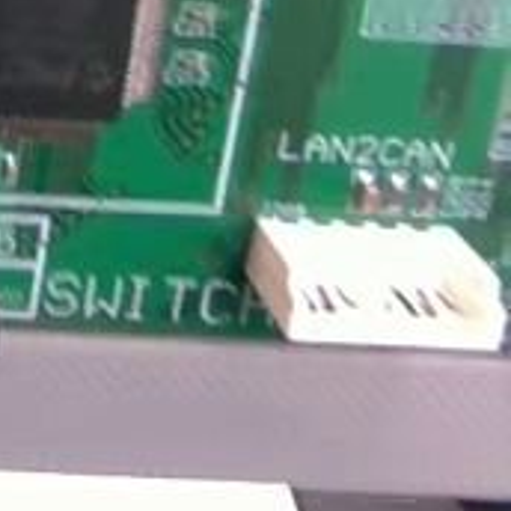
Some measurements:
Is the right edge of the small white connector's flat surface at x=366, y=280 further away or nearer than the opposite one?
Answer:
Further away.
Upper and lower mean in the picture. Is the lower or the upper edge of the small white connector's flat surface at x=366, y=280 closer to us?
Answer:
Lower.
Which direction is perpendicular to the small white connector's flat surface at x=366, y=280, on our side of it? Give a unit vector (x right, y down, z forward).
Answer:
(0.46, -0.36, -0.81)
